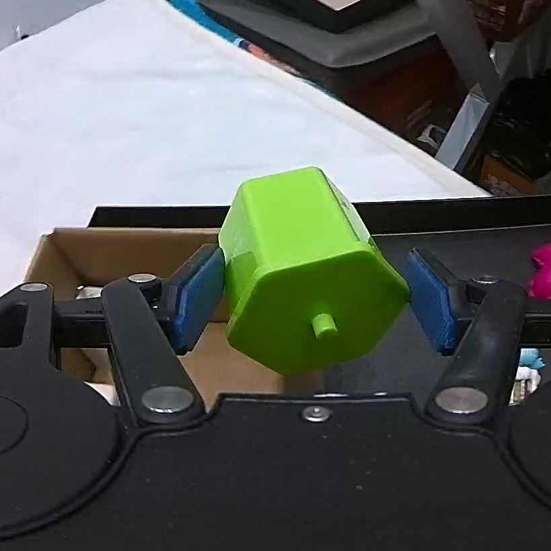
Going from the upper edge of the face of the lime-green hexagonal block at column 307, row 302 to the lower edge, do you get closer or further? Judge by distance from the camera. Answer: further
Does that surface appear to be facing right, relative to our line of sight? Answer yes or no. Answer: yes
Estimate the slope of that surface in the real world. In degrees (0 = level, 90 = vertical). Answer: 76 deg
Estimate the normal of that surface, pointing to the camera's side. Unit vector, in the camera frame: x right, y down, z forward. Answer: (0.12, 0.65, -0.75)
